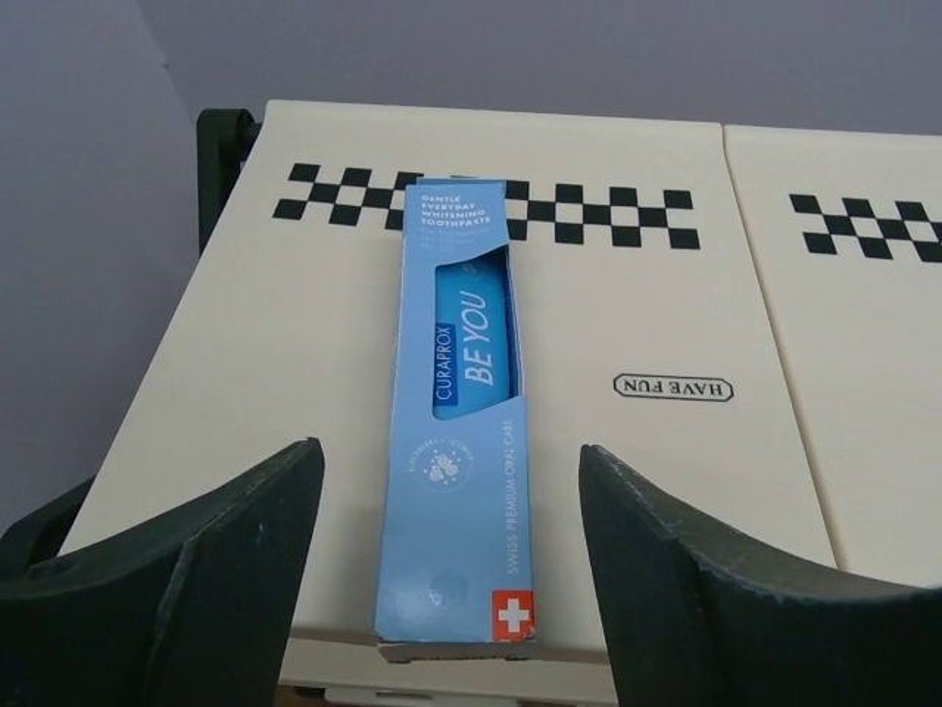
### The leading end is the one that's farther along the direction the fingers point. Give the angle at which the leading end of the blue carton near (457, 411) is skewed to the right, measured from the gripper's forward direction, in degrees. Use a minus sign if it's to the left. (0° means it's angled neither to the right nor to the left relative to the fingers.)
-1

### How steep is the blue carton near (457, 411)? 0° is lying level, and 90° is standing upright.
3 degrees.

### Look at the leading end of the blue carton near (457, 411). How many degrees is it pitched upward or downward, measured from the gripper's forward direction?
Upward by 5 degrees.

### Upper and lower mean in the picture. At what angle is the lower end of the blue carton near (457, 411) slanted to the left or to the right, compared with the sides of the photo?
To the right by 1 degree.

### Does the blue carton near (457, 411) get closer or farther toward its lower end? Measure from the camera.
Closer.

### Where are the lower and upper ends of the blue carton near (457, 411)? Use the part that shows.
(460, 660) and (455, 179)

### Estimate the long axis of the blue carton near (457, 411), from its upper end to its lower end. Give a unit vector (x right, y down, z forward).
(0.02, 0.80, -0.60)

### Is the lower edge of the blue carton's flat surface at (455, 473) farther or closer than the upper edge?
Closer.

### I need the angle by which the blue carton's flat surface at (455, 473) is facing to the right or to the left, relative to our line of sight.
To the left by 2 degrees.

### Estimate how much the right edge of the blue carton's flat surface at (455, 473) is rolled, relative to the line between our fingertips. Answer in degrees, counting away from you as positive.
-1

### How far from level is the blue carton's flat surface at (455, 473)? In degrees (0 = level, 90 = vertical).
2 degrees.

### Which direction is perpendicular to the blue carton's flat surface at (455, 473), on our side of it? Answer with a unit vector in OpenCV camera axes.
(-0.01, -0.59, -0.81)

